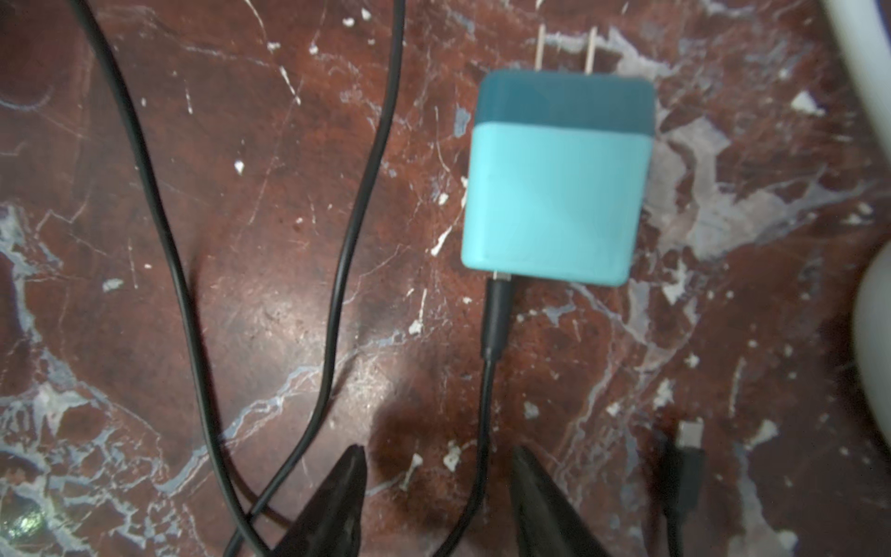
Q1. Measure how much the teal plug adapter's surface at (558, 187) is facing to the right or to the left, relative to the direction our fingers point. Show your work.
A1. Normal (right, down, forward): [-0.08, 0.04, -1.00]
Fingers: [-0.02, -0.44, 0.90]
Result: Left by 7 degrees

